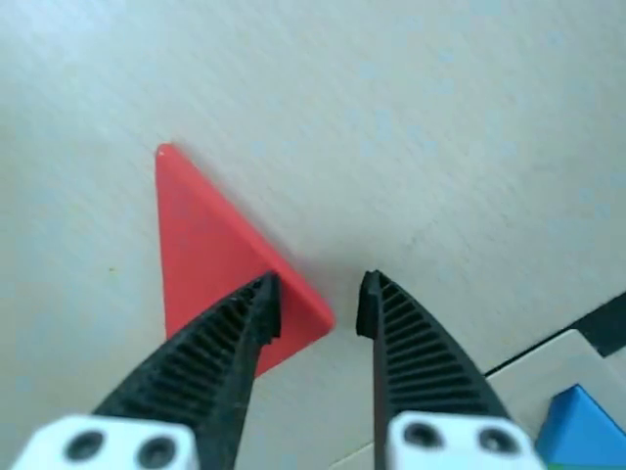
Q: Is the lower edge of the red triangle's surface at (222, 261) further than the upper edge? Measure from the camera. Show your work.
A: Normal (right, down, forward): x=-0.08, y=0.47, z=-0.88
Result: yes
